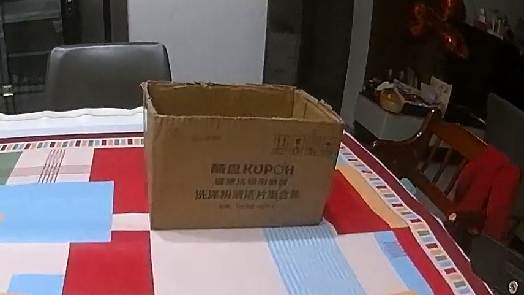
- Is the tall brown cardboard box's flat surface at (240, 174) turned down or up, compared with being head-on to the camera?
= Down
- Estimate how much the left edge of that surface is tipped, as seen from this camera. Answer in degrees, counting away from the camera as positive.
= -16
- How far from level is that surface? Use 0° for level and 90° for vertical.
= 90°
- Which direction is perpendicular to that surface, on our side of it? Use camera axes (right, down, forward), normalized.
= [0.30, 0.43, -0.85]
